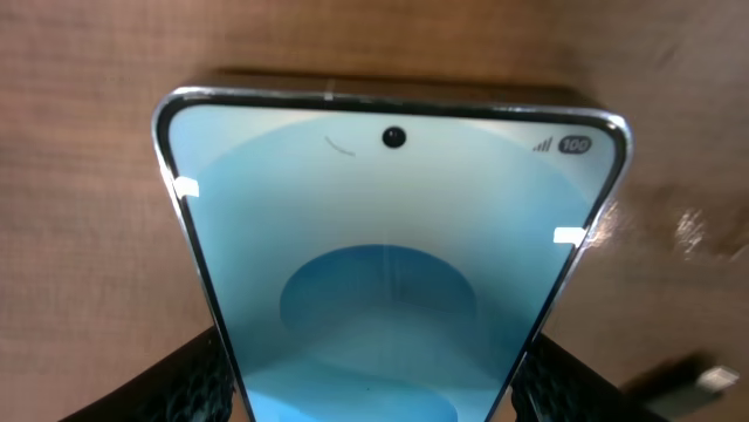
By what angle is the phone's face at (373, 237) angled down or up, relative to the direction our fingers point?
Down by 9°
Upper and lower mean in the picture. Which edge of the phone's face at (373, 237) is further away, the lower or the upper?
Lower
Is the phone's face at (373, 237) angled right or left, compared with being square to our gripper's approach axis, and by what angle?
Left by 1°
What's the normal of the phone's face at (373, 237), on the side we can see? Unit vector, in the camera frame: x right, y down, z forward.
x=-0.02, y=0.57, z=-0.82
